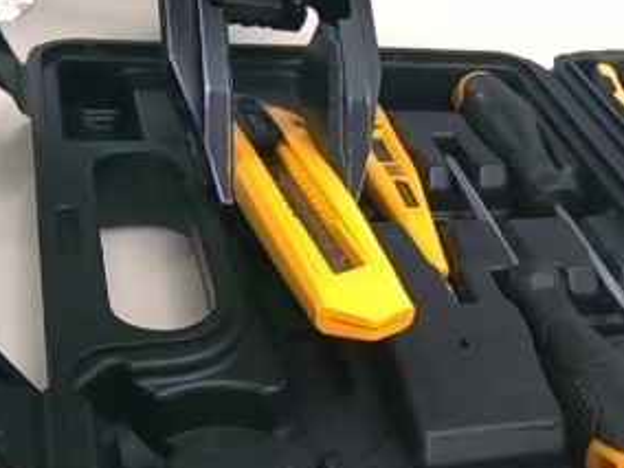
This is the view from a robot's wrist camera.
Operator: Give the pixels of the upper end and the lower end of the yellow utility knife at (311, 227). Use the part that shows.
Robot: (235, 101) and (382, 343)
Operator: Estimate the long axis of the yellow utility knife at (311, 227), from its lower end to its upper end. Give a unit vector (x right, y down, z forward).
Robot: [-0.29, -0.47, 0.83]
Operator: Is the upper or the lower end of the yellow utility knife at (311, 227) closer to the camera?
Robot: lower
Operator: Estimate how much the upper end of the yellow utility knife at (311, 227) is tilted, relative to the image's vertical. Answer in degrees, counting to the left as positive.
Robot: 31
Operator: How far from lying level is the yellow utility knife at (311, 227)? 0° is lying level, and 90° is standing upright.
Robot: 6°
